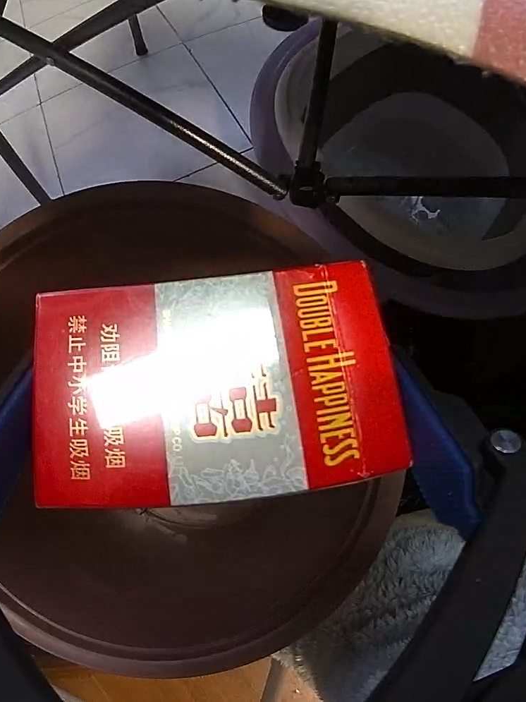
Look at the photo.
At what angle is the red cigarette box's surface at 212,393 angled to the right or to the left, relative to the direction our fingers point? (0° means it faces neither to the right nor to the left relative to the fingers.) to the left by 2°
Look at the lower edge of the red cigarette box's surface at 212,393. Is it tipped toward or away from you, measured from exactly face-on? toward me
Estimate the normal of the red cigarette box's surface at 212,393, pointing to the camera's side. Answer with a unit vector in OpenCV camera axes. [0.08, -0.26, -0.96]
